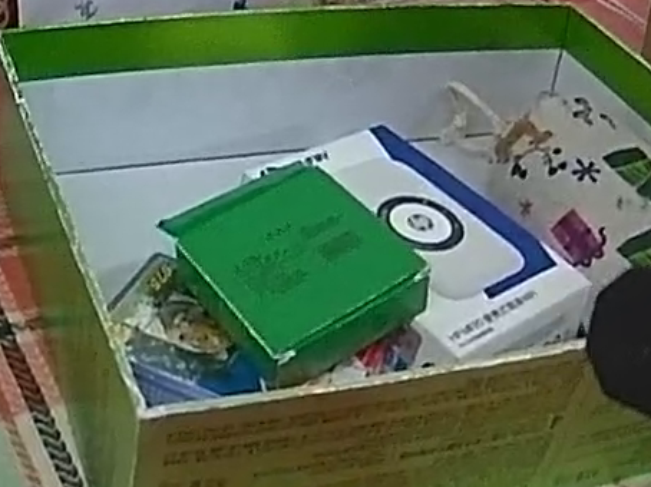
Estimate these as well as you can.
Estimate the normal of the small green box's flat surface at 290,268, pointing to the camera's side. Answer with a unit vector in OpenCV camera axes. [-0.04, -0.70, -0.71]
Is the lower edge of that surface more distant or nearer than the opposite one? nearer
